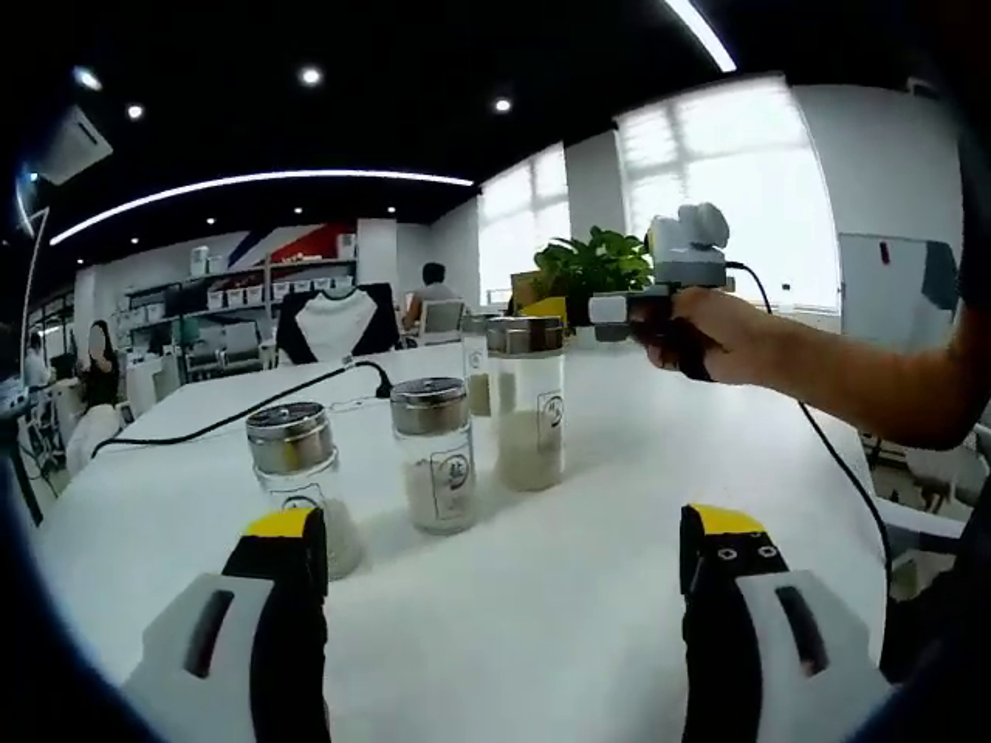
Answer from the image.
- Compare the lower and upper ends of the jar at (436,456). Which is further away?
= the lower end
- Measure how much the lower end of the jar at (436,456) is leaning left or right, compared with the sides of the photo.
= right by 5 deg
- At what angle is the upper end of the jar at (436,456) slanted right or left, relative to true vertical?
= right by 2 deg
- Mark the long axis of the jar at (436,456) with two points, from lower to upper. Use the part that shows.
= (444,534) and (431,377)
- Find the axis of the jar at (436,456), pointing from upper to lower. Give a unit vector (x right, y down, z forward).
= x=0.02, y=0.99, z=0.10
